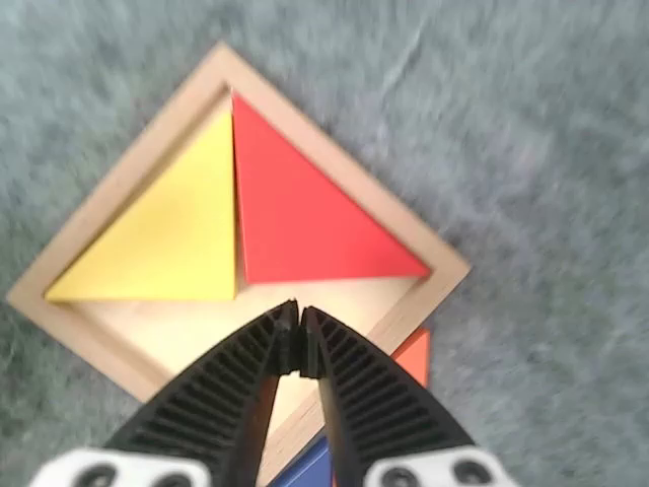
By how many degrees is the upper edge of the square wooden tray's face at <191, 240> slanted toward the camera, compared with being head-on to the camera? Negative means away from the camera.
9
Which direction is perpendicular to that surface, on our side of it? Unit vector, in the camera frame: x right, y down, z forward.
(0.05, 0.16, -0.99)
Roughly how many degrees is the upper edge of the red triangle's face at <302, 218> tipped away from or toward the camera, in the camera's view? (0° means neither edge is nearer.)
Toward the camera by 7 degrees.
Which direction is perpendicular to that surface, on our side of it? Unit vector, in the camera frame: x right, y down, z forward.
(0.04, 0.17, -0.98)
